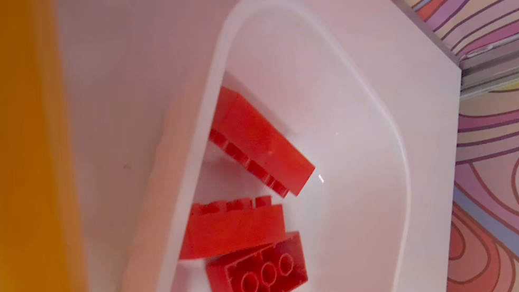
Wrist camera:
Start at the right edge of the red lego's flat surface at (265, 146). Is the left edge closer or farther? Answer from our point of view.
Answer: closer
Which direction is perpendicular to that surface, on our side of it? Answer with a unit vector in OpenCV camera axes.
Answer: x=0.52, y=0.14, z=-0.84
